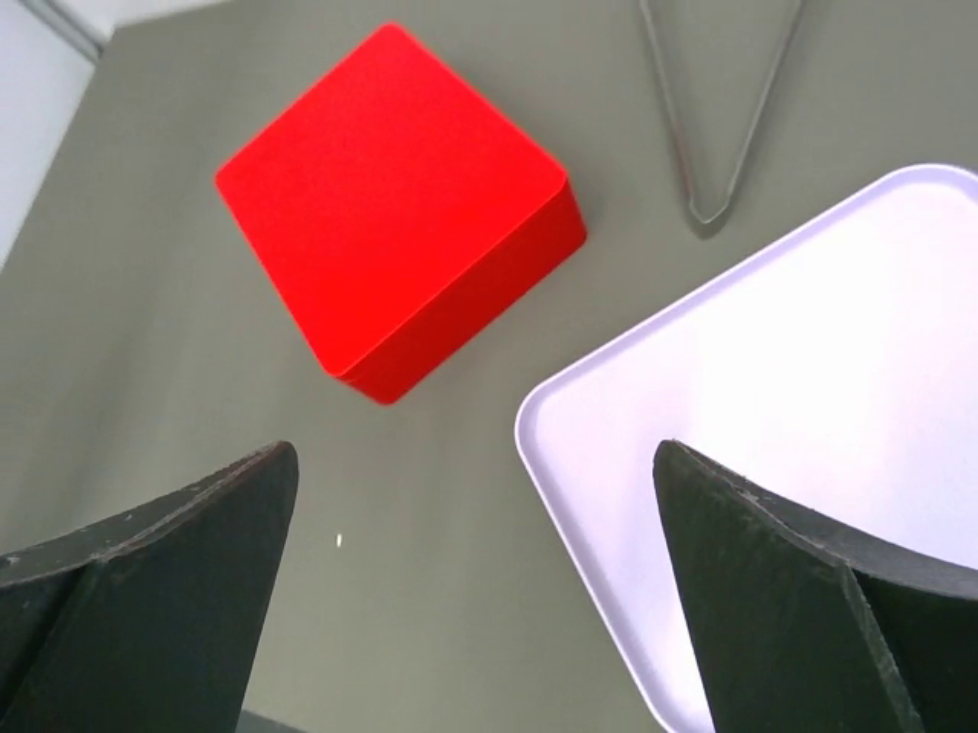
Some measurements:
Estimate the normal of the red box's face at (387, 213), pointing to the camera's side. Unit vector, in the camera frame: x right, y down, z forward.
x=-0.34, y=-0.33, z=-0.88
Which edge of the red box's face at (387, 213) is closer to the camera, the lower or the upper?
Lower.
